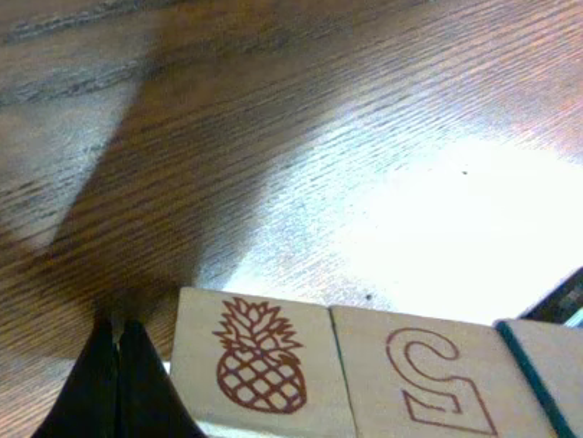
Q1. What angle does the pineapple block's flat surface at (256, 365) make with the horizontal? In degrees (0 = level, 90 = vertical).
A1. 87°

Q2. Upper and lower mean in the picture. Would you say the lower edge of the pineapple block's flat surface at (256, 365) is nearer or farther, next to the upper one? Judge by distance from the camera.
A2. nearer

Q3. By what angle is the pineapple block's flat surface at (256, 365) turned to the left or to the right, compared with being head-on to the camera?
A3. 11° right

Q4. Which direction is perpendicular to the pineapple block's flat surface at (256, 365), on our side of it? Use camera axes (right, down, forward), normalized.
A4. (0.19, -0.76, -0.63)

